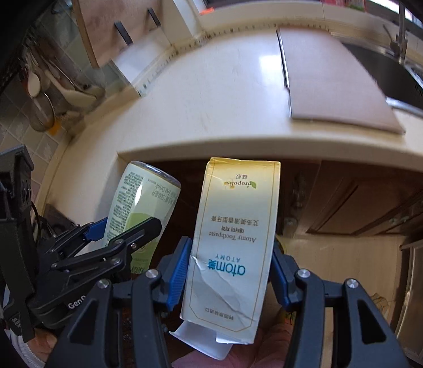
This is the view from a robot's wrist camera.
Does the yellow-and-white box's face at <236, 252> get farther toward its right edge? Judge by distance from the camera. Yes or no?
No.
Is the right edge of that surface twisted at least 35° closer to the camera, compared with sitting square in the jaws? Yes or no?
No.
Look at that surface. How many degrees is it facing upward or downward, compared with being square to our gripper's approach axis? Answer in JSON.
{"direction": "up", "degrees": 32}
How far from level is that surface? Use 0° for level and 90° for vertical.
5°.
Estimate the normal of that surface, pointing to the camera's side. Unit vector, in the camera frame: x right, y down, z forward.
[-0.40, -0.34, -0.85]
